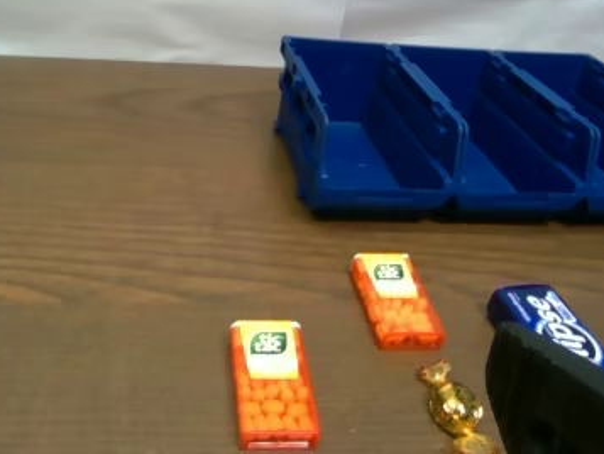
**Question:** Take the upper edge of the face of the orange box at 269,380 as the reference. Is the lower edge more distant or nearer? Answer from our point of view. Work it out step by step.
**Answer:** Normal (right, down, forward): [0.16, -0.70, -0.70]
Result: Nearer.

